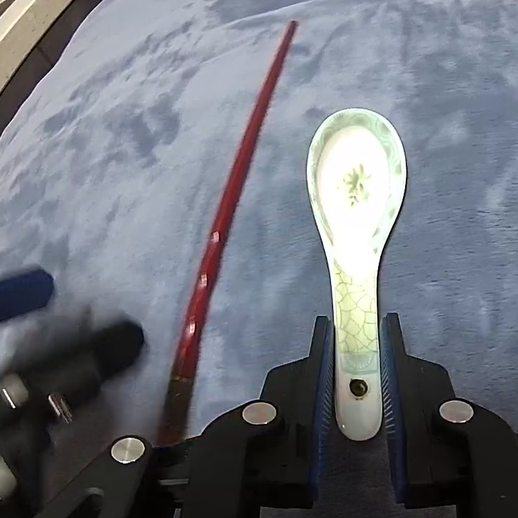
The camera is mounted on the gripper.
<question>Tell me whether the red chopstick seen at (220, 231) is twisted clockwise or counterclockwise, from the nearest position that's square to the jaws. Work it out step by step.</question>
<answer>Ends: upper (295, 21); lower (168, 447)
Axis, lower to upper (right, down, forward): (0.23, -0.91, 0.34)
Fingers: (0.22, -0.33, 0.92)
Result: CW</answer>
